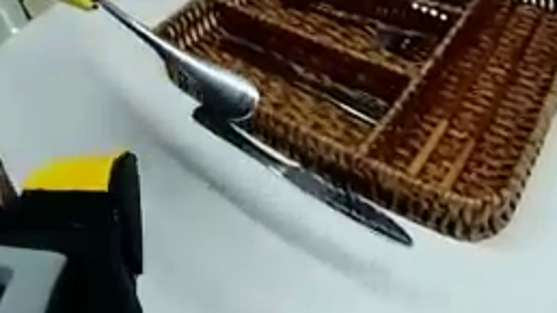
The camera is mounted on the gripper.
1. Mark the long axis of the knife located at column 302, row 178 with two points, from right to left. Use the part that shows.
column 414, row 238 and column 196, row 108
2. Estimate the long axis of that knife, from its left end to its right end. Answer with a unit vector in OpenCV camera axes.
(0.70, 0.44, -0.56)
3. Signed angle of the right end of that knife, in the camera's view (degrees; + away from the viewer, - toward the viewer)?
-33
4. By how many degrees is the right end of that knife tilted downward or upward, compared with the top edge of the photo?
31 deg downward
